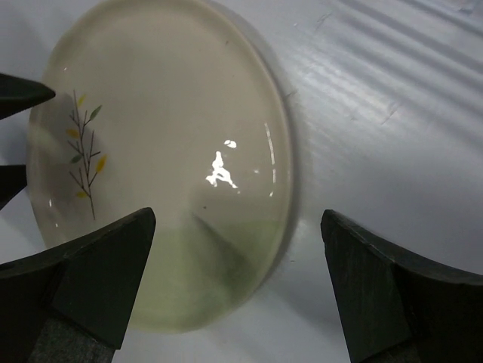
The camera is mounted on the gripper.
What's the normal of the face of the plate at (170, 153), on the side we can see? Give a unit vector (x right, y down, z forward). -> (-0.42, 0.06, -0.91)
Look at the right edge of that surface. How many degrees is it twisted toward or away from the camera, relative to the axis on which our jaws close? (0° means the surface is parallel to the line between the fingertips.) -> 23° toward the camera
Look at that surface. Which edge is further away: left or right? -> the left edge
